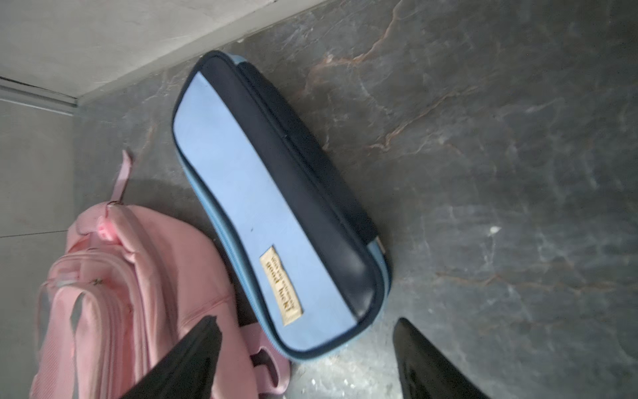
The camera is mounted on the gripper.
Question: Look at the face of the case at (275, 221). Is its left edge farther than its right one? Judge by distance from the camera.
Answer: yes

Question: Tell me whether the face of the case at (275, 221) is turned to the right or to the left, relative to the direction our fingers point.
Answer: left

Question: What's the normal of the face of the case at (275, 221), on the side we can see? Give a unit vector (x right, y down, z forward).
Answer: x=-0.51, y=0.07, z=-0.86

